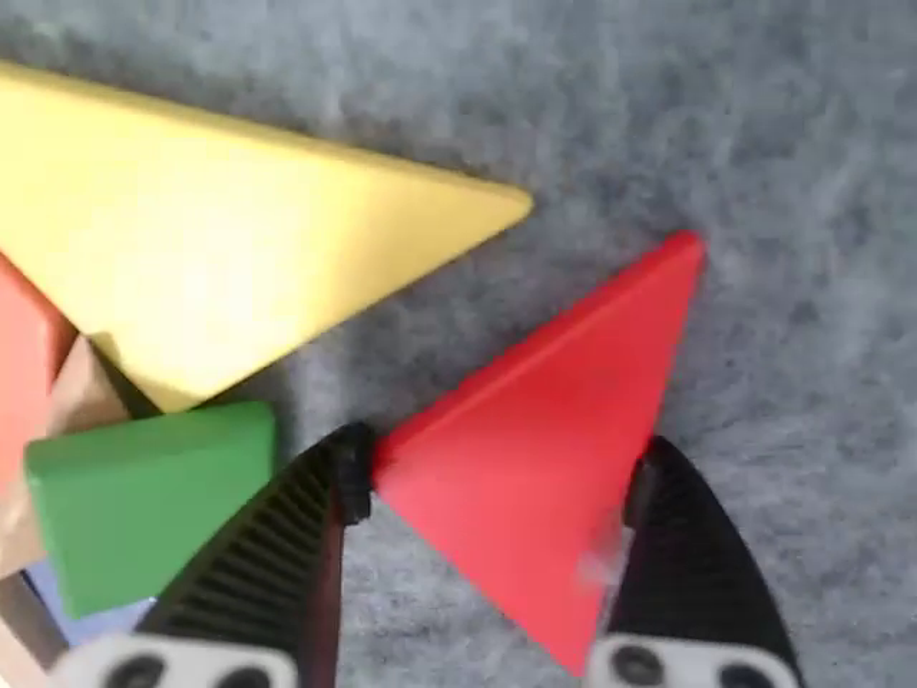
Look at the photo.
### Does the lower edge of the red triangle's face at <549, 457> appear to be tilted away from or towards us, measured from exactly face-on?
away from us

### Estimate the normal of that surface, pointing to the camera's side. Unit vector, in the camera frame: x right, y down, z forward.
(0.00, 0.47, -0.88)

